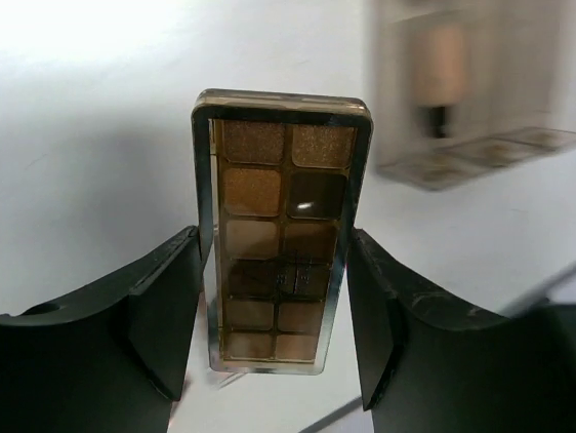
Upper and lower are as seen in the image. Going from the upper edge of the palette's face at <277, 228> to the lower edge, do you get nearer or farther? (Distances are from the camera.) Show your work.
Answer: Normal (right, down, forward): x=0.00, y=0.61, z=-0.79
Result: farther
